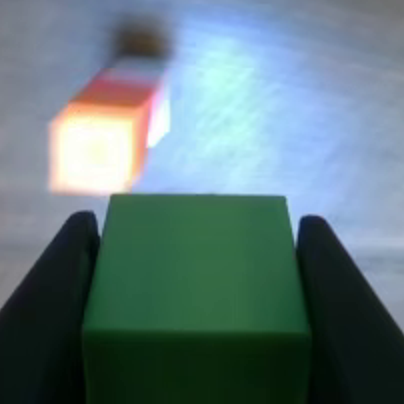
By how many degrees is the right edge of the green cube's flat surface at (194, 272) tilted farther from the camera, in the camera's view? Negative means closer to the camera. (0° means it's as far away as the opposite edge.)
0
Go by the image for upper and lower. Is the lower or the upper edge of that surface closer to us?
Lower.
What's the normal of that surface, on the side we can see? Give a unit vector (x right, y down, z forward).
(0.00, -0.73, -0.68)
